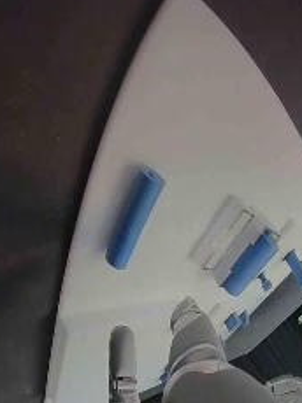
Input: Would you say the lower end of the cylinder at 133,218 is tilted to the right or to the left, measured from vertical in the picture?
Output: to the left
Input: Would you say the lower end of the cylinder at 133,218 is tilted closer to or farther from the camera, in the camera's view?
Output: farther from the camera
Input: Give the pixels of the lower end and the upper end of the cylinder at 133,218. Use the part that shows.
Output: 114,267 and 154,170
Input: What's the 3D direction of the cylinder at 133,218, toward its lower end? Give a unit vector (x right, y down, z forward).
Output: (-0.46, 0.82, 0.34)
